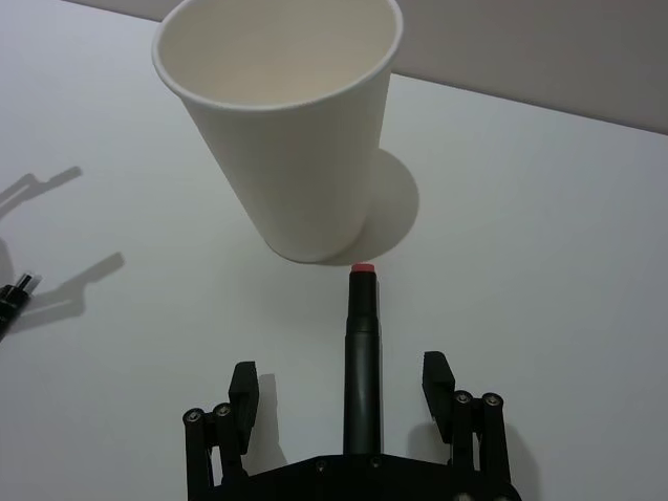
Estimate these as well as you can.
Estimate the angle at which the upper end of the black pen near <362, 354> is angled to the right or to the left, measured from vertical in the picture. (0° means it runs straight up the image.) 1 deg right
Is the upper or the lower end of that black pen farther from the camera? upper
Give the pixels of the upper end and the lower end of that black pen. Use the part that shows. <363, 263> and <361, 453>
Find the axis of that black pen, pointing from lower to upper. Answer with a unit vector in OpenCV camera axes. [0.04, -0.88, 0.48]
